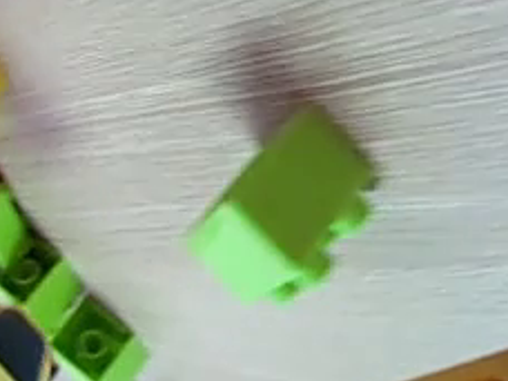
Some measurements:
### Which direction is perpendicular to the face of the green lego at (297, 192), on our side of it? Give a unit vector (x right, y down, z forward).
[0.32, -0.33, -0.89]

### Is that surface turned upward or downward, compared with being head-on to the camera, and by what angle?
up by 21 degrees

